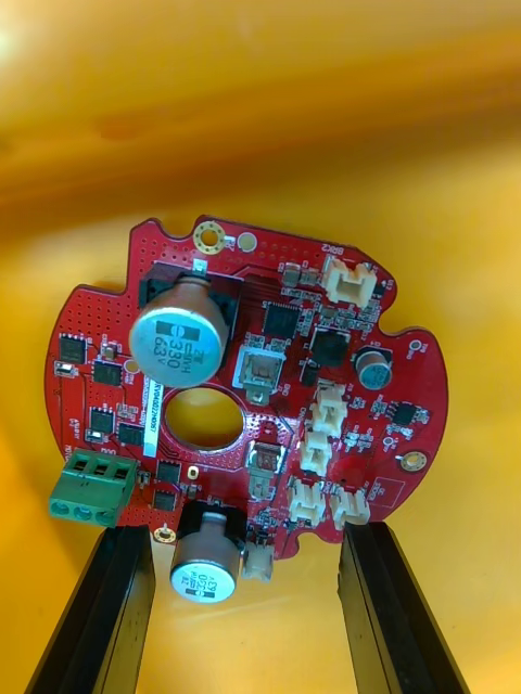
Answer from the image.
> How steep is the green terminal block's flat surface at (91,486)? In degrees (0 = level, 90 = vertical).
78 degrees.
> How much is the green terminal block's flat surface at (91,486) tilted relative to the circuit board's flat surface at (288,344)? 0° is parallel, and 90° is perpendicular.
80 degrees.
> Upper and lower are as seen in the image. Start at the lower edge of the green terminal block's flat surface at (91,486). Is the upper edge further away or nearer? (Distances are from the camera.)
Further away.
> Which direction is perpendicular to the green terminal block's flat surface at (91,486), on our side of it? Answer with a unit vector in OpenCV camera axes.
(0.26, -0.79, -0.55)
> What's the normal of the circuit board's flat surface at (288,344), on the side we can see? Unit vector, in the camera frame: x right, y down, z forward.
(-0.05, 0.40, -0.91)
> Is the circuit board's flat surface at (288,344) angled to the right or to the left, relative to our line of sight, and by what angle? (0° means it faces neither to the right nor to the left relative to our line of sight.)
0 degrees.
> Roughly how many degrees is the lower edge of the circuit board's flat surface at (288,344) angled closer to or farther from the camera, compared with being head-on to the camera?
Farther by 23 degrees.
